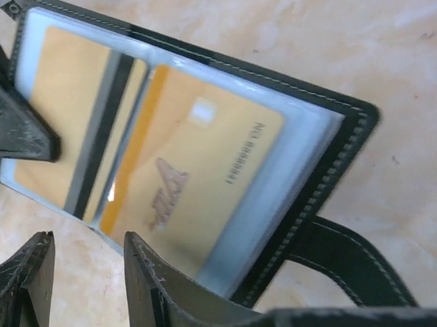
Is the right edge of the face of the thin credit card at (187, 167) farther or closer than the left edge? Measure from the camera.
Closer.
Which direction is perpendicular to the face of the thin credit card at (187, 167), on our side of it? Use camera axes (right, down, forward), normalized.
[-0.32, 0.09, -0.94]
